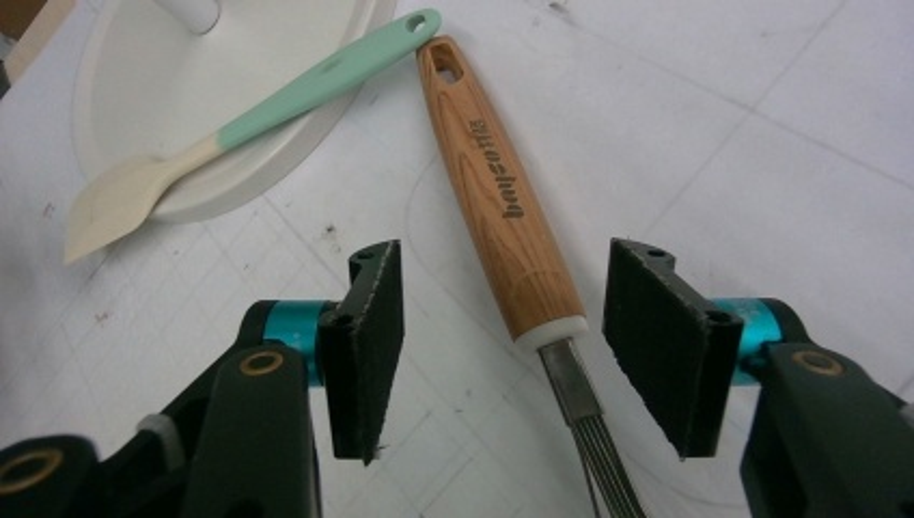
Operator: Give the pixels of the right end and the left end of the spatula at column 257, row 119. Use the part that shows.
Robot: column 439, row 15 and column 44, row 242
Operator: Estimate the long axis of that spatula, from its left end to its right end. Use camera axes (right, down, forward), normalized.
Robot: x=0.89, y=-0.33, z=-0.32
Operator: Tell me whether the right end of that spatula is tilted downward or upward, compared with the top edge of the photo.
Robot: Up
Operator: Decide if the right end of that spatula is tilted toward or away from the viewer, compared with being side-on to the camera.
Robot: Toward
